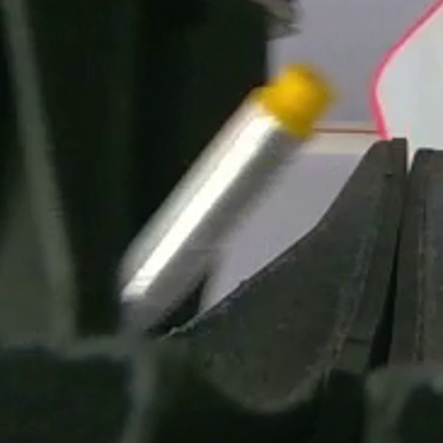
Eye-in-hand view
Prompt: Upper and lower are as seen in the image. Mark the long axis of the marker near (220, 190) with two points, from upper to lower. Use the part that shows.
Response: (313, 69) and (121, 320)

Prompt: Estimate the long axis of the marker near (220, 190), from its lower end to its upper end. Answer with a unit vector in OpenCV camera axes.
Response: (0.53, -0.70, -0.49)

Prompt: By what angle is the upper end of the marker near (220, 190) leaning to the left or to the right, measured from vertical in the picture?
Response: right by 37 deg

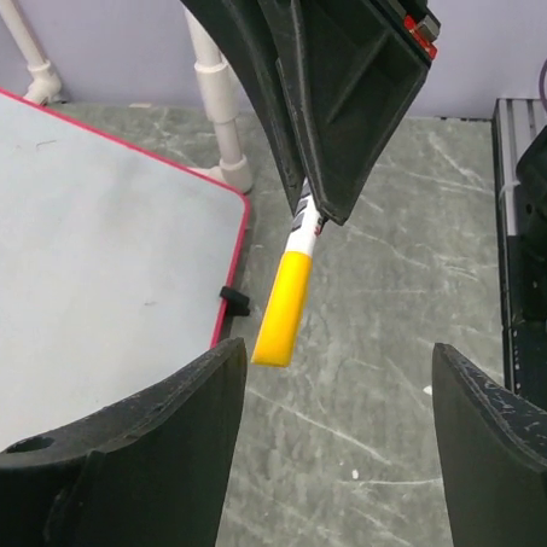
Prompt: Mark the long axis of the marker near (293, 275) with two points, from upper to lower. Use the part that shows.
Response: (317, 183) and (268, 367)

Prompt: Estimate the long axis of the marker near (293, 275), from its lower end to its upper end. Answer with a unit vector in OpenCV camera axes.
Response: (0.24, -0.84, 0.48)

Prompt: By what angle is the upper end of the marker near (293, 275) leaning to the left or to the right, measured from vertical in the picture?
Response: right by 15 deg

